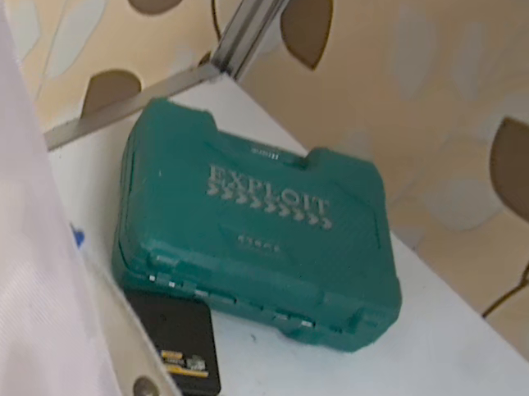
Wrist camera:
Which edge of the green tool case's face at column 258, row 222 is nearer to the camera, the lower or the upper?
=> Lower
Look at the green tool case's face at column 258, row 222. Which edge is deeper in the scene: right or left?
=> Right
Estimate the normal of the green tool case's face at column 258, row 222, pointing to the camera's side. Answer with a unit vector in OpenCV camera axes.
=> [0.50, -0.67, -0.55]
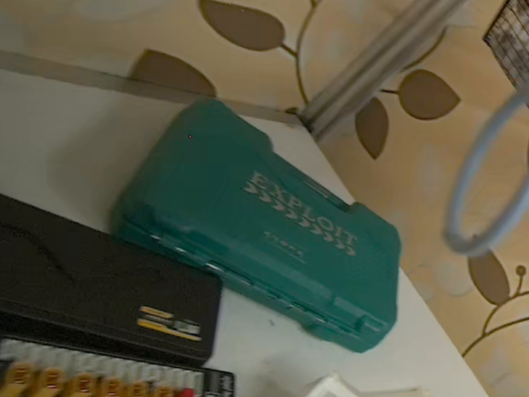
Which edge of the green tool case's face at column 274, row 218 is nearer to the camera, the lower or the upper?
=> Lower
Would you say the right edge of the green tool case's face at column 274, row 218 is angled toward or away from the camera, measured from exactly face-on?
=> Away
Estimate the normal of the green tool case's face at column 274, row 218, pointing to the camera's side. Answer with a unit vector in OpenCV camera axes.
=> [0.55, -0.60, -0.58]
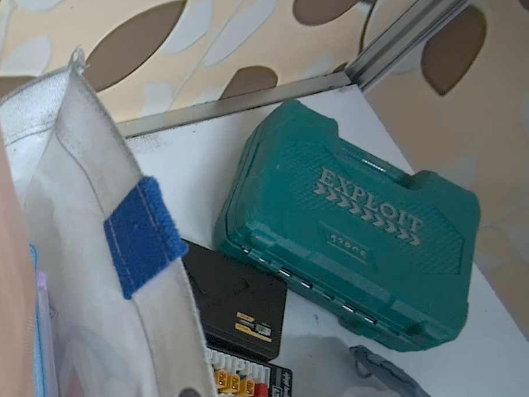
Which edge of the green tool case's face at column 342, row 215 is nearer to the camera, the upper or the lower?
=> Lower
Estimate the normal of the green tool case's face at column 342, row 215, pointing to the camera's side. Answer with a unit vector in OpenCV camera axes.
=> [0.60, -0.51, -0.61]
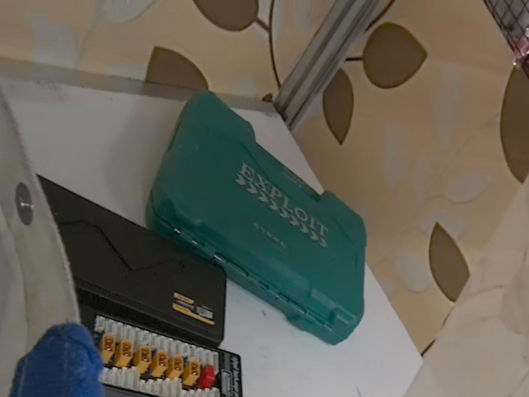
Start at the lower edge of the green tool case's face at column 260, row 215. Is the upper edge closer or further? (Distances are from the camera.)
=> Further
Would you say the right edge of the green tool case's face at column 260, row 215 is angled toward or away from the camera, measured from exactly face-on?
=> Away
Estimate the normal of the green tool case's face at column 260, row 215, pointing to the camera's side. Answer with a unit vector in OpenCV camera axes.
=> [0.53, -0.64, -0.56]
